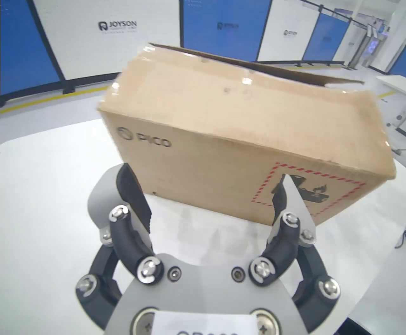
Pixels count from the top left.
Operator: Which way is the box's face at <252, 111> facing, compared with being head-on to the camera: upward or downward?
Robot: Upward.
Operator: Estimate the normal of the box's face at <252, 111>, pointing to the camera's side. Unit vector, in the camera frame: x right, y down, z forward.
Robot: [0.04, -0.43, -0.90]
